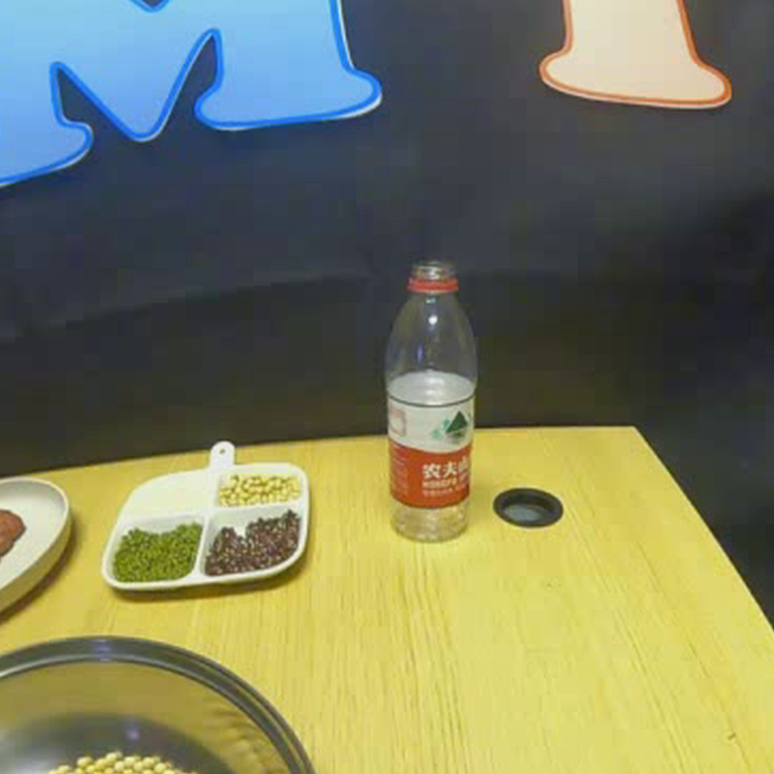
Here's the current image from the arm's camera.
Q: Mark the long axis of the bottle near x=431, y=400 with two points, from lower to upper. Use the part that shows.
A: x=428, y=540 and x=432, y=261
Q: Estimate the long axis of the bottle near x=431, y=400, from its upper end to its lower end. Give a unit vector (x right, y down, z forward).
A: x=0.01, y=0.98, z=0.21
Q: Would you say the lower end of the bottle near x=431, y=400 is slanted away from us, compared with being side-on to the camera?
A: yes
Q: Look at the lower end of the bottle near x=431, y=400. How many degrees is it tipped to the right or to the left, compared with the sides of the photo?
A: 1° to the left
